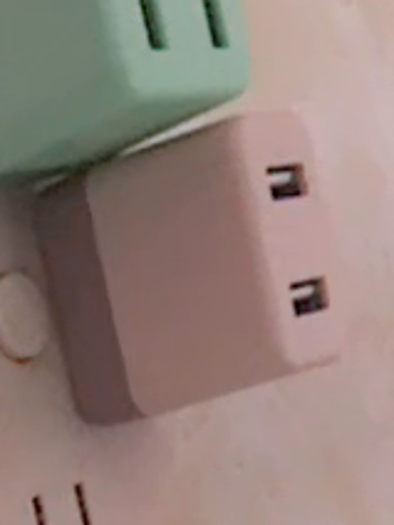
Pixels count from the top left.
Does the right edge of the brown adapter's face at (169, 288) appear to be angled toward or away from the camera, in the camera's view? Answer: toward the camera
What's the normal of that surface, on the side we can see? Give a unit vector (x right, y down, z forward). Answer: (-0.52, 0.13, -0.84)
